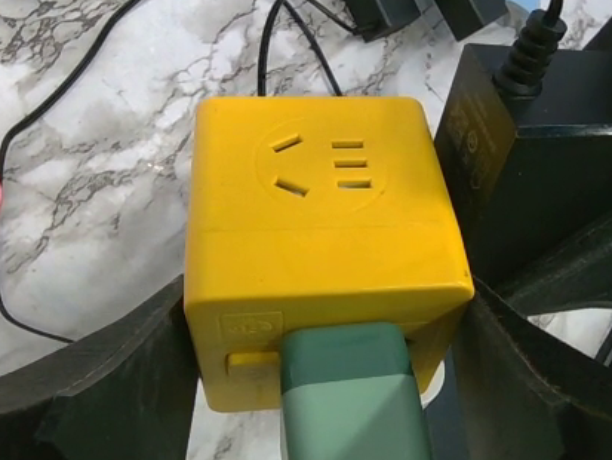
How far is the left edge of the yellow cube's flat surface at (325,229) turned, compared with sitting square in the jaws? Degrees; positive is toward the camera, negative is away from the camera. 6
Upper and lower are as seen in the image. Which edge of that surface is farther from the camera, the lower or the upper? The upper edge
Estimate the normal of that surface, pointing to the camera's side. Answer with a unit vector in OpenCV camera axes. [0.04, -0.60, -0.80]
